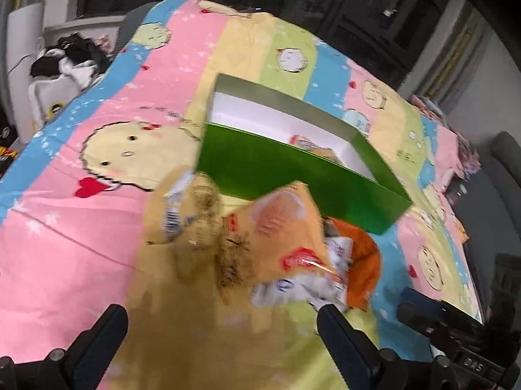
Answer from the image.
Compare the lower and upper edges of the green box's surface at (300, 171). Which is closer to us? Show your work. Normal (right, down, forward): x=0.08, y=0.71, z=-0.70
Result: upper
